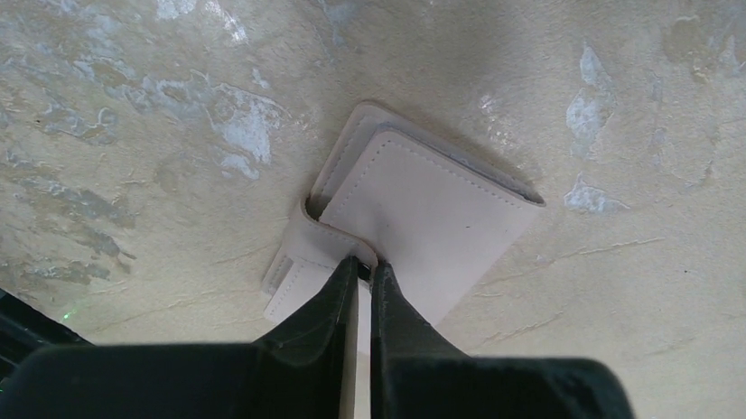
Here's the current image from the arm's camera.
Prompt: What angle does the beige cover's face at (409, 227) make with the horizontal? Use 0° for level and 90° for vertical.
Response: 5°

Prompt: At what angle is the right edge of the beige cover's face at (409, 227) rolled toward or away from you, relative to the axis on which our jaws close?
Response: away from me by 1°

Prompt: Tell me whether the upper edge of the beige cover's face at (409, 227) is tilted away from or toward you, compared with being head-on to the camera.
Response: toward me

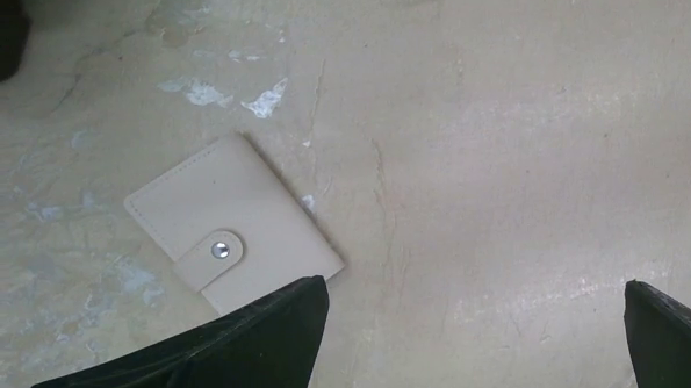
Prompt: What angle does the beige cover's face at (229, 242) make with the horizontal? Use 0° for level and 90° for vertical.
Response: 16°

